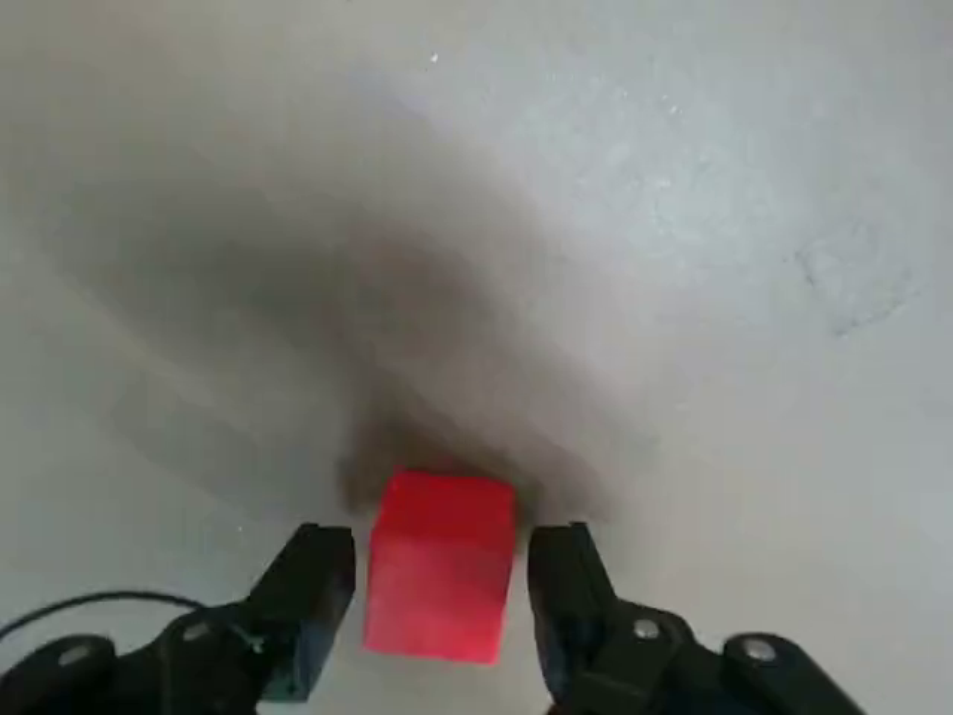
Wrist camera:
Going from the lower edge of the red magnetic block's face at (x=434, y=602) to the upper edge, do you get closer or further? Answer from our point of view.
closer
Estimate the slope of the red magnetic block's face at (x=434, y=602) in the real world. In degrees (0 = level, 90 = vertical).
3 degrees
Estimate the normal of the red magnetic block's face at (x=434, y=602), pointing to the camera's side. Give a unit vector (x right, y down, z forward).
(-0.02, 0.20, -0.98)
